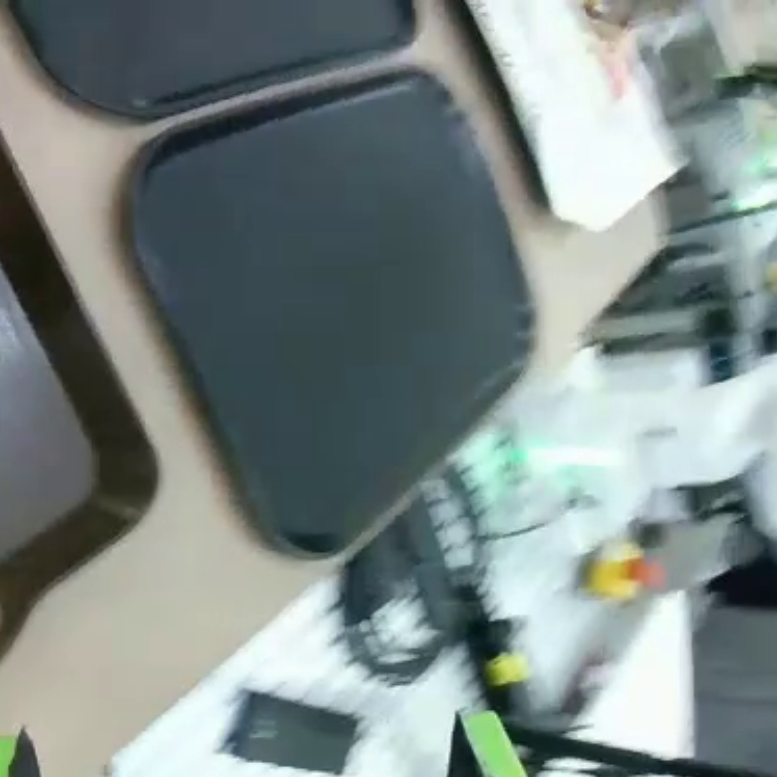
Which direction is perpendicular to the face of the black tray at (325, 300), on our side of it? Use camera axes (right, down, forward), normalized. (0.76, -0.05, -0.65)
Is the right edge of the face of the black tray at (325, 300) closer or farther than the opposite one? Farther.
